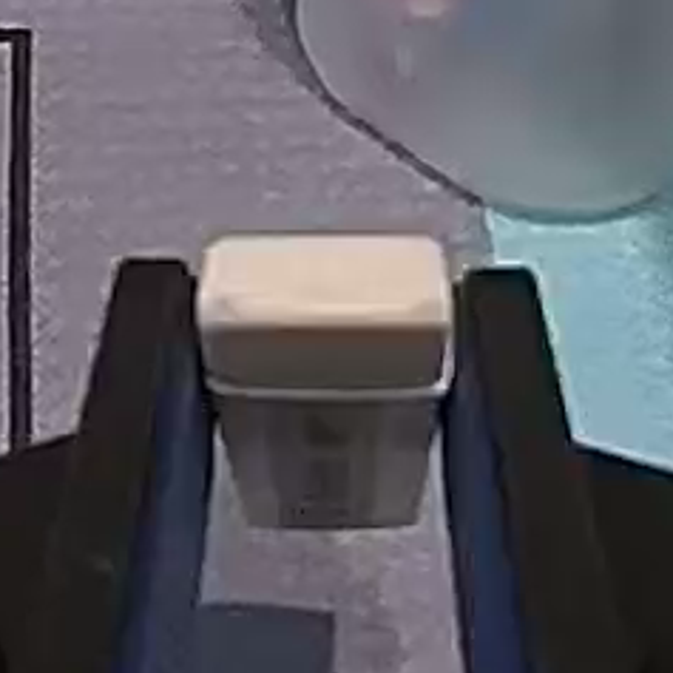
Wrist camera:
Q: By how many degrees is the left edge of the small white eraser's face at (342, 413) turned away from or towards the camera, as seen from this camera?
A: Away by 2 deg
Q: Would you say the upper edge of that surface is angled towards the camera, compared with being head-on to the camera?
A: Yes
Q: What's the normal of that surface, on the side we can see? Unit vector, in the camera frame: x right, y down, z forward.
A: x=-0.02, y=0.79, z=-0.61
